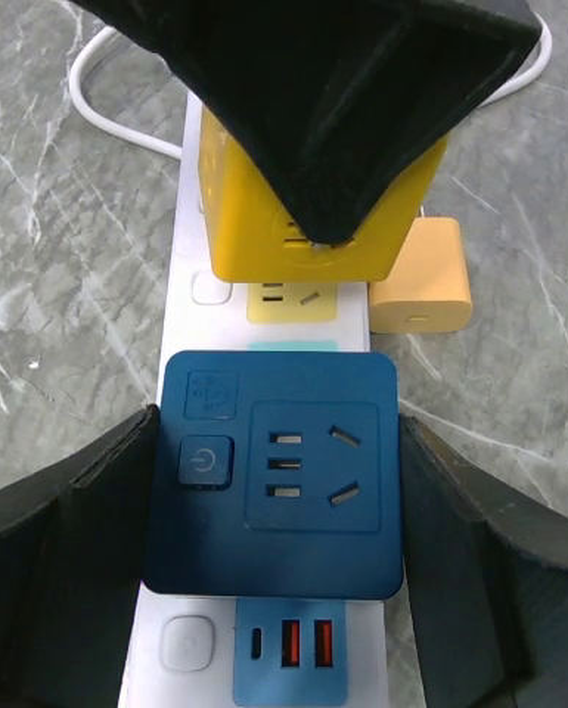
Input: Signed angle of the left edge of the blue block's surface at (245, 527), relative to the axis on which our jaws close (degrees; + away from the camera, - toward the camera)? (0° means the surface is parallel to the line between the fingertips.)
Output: 2
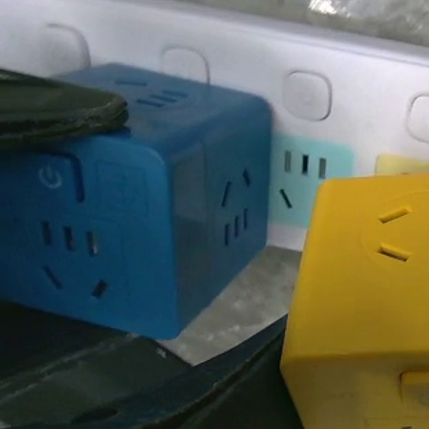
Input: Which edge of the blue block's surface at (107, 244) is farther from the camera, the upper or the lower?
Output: The lower edge.
